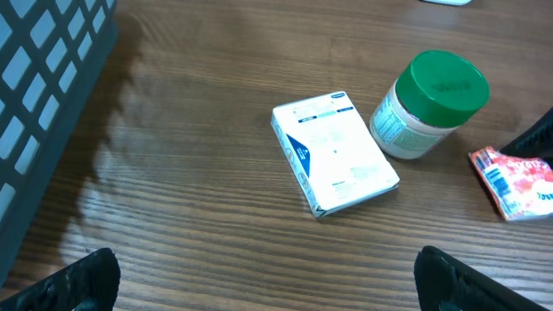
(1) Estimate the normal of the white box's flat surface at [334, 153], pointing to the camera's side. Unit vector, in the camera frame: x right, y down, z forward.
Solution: (0.12, -0.46, -0.88)
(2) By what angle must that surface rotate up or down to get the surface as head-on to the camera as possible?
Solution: Turn it 29° down.
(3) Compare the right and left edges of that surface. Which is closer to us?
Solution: The left edge.
